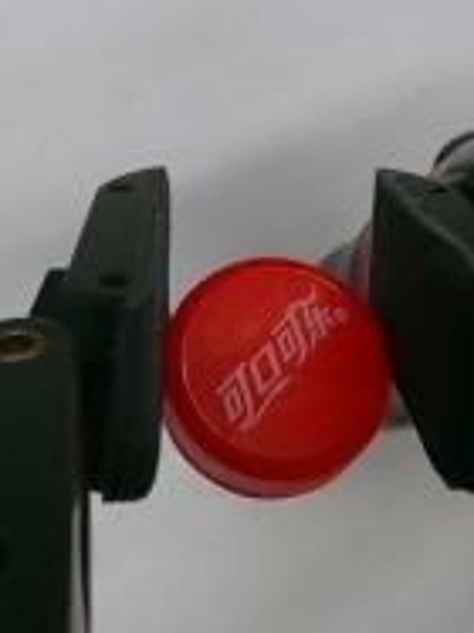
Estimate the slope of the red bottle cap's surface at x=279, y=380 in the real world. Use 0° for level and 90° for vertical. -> 12 degrees
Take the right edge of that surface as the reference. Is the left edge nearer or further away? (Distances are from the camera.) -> nearer
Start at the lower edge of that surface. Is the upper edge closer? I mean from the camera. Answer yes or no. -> no
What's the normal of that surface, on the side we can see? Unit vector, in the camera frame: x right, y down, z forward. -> [0.17, -0.23, -0.96]
